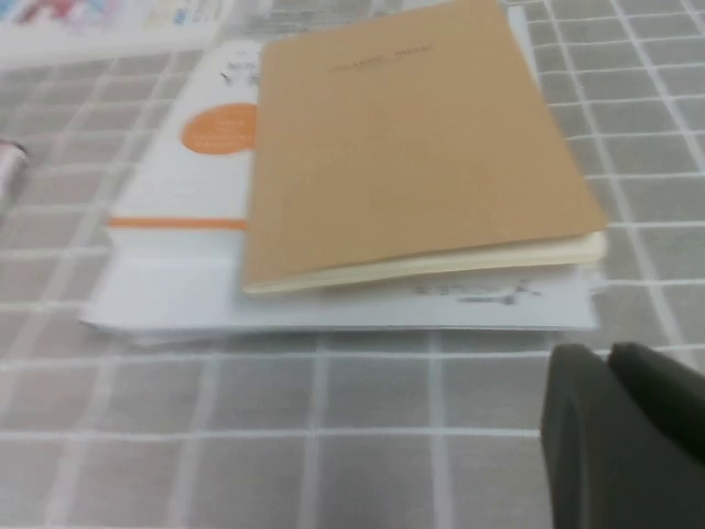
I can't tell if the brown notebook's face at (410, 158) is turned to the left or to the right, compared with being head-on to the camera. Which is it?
Left.

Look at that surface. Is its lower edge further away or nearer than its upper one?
Nearer.

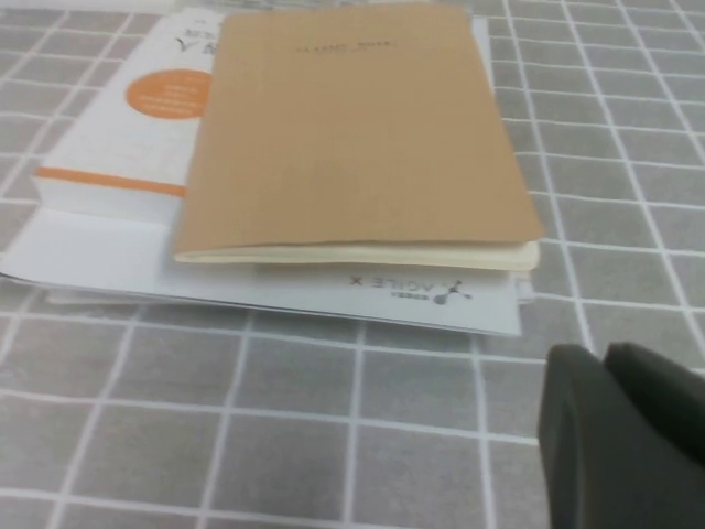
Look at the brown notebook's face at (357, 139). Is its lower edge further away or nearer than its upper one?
Nearer.

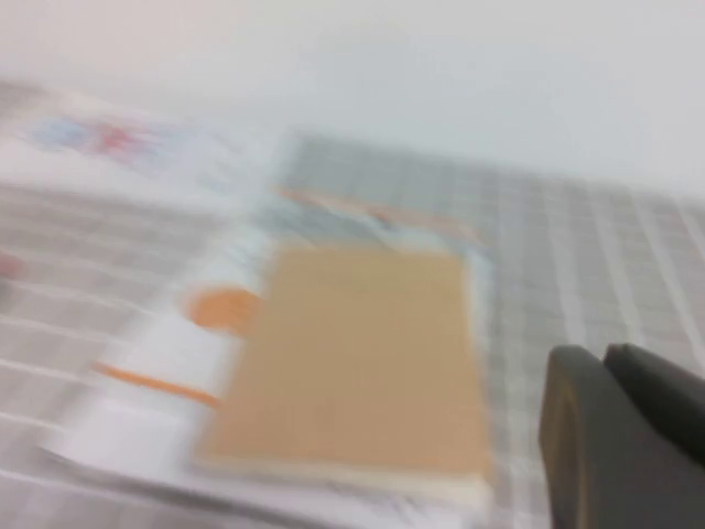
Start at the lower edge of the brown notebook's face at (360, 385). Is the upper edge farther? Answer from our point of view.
Yes.

